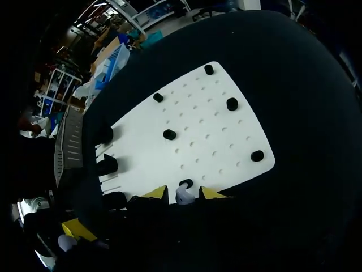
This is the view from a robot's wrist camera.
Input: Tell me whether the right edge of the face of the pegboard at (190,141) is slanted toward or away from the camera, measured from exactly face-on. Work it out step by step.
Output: Normal (right, down, forward): x=-0.40, y=-0.18, z=-0.90
Result: toward
